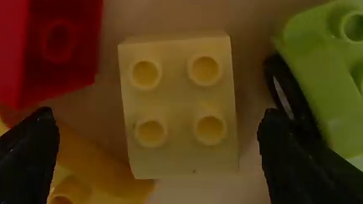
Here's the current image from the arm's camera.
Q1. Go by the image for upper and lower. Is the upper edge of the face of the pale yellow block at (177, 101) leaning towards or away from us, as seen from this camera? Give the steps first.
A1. Normal (right, down, forward): [-0.01, 0.30, -0.95]
Result: Towards us

